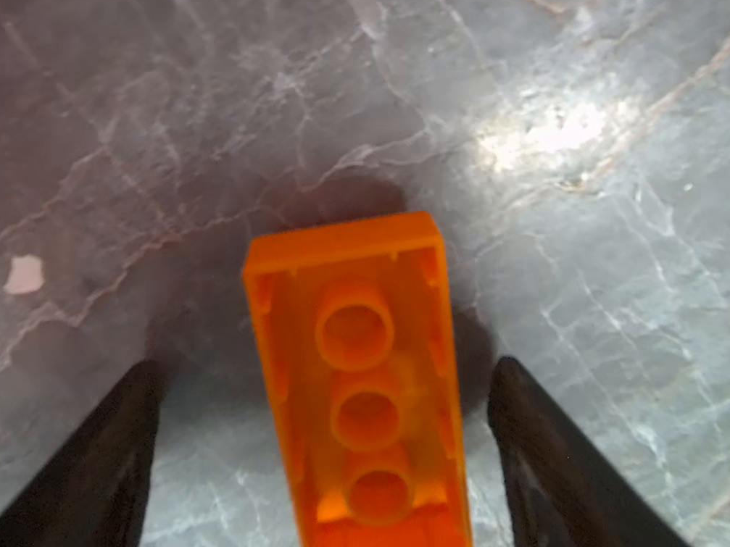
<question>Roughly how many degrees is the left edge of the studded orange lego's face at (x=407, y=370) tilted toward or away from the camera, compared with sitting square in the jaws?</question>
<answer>toward the camera by 1 deg</answer>
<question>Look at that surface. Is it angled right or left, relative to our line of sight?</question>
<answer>right</answer>
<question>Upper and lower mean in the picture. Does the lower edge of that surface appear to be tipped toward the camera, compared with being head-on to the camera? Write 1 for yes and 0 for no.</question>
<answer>0</answer>
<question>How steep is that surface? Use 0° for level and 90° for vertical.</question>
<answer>2 deg</answer>
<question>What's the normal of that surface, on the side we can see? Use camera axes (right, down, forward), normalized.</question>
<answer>(0.10, 0.55, -0.83)</answer>
